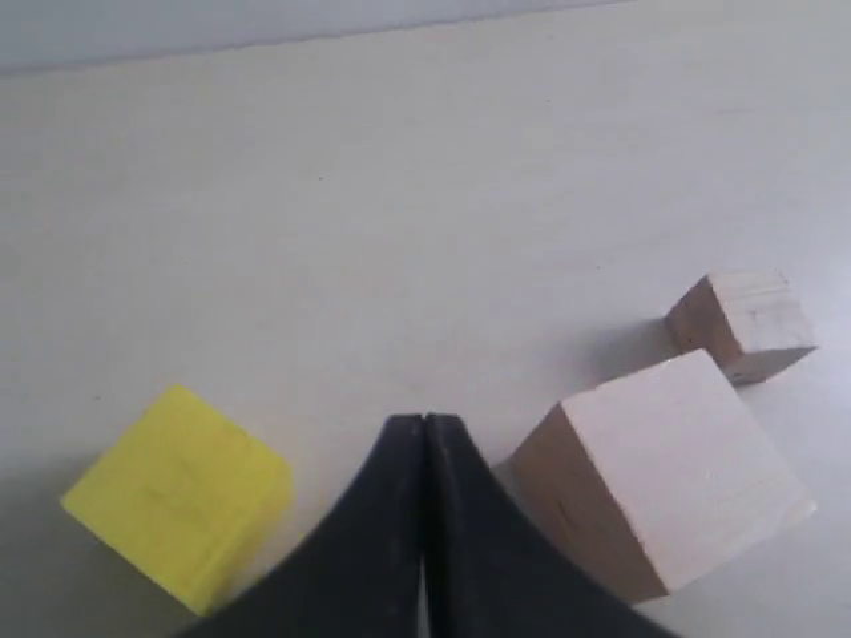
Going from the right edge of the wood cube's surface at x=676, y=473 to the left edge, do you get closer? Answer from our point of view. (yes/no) yes
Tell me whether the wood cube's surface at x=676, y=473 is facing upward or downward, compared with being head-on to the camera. upward
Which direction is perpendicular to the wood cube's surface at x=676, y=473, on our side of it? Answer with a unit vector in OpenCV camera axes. x=0.16, y=-0.48, z=-0.86
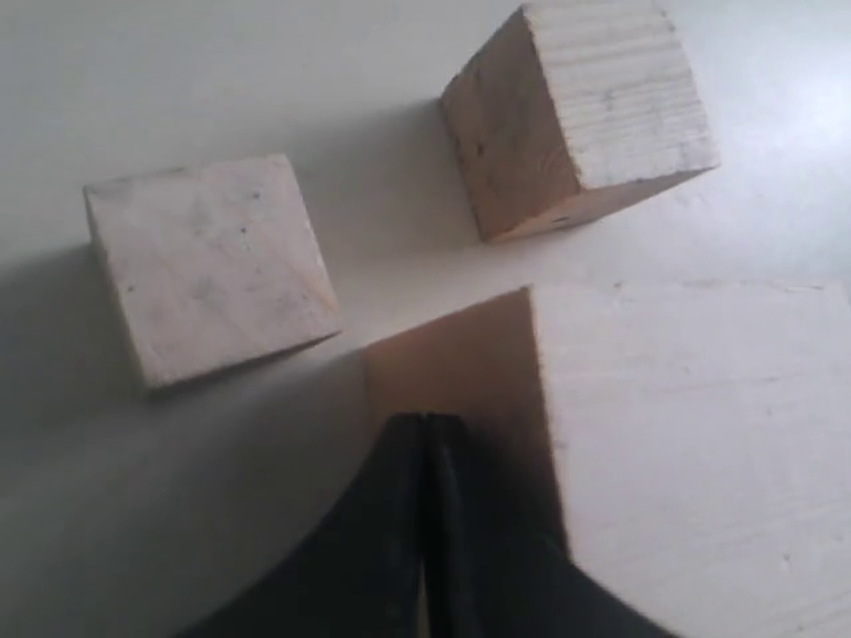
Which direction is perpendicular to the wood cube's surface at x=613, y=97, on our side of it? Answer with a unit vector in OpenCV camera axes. x=0.42, y=-0.18, z=-0.89
